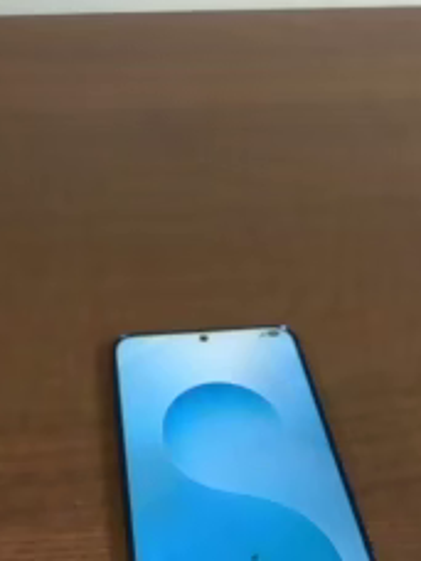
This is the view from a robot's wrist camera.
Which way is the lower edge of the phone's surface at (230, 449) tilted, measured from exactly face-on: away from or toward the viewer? toward the viewer
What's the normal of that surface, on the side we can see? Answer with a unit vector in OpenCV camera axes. x=0.07, y=-0.73, z=-0.68
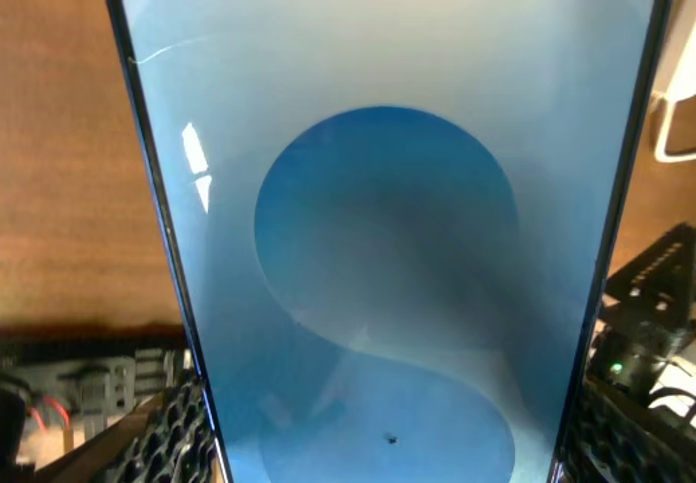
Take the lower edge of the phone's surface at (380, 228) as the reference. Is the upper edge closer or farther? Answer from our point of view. closer
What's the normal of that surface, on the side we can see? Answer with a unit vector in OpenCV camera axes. x=-0.10, y=0.38, z=-0.92
